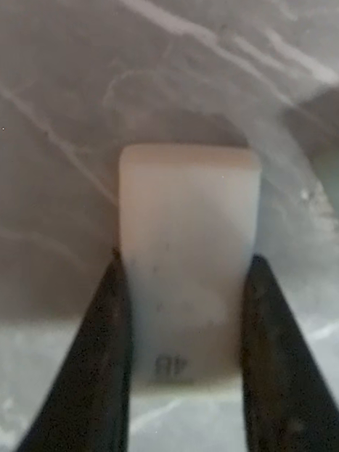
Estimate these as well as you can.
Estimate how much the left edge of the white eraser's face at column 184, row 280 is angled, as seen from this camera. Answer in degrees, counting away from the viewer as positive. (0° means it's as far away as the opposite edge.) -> 4
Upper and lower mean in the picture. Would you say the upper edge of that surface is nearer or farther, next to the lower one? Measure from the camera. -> nearer
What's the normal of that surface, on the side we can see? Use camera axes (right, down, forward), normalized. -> x=-0.09, y=0.51, z=-0.86
